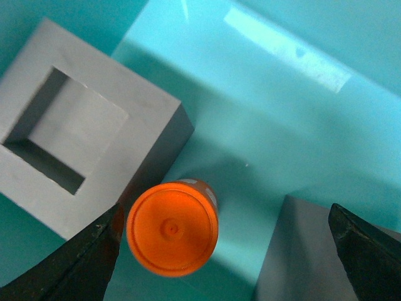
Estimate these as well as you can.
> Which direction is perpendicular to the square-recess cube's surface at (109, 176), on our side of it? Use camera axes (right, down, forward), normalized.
(-0.06, -0.10, -0.99)
